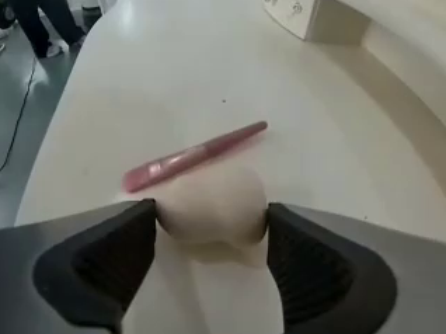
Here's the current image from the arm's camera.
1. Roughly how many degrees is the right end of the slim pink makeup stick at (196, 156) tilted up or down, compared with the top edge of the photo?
Up by 24°
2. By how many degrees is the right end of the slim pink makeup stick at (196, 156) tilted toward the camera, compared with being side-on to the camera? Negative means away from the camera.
-10
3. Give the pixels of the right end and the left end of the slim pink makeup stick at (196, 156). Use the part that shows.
(266, 123) and (122, 186)
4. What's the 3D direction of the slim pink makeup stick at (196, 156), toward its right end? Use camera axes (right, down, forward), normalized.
[0.87, -0.42, 0.24]
